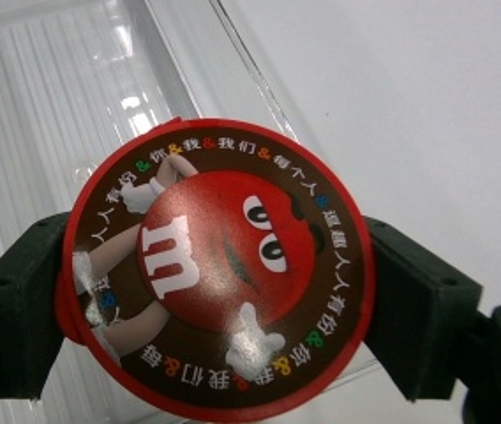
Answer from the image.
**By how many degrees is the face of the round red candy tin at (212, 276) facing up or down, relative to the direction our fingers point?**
up by 34 deg

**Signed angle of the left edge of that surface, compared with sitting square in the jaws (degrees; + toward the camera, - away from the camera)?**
0

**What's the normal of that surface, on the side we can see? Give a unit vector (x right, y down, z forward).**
(0.20, -0.28, -0.94)

